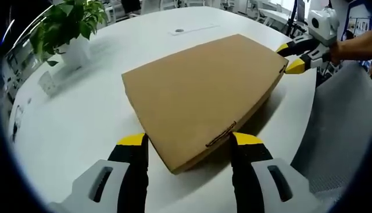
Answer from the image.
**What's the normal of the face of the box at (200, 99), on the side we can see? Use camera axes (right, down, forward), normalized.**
x=-0.03, y=-0.58, z=-0.81

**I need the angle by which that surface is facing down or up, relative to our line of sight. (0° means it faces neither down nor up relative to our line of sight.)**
39 degrees up

